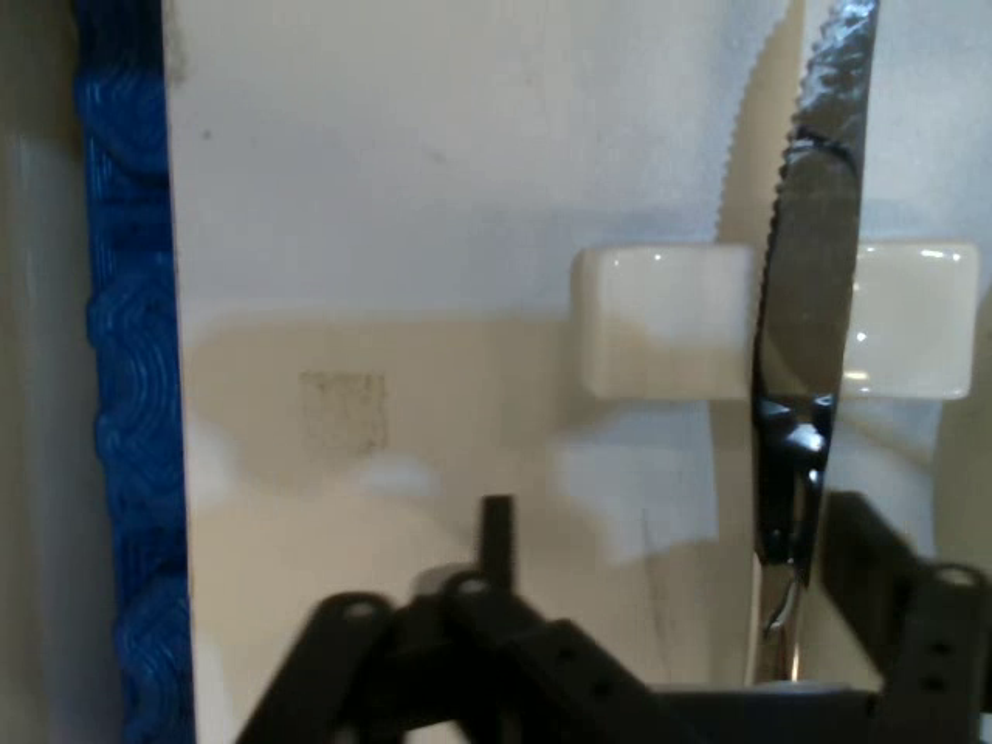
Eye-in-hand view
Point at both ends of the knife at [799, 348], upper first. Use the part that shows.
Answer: [838, 0] and [765, 682]
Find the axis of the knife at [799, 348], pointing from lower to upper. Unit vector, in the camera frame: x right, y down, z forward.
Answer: [0.03, -0.97, -0.24]
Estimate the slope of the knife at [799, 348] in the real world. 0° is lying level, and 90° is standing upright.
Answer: 6°
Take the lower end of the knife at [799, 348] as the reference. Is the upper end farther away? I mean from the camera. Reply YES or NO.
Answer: NO
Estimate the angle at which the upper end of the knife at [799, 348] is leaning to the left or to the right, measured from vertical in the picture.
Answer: 6° to the right
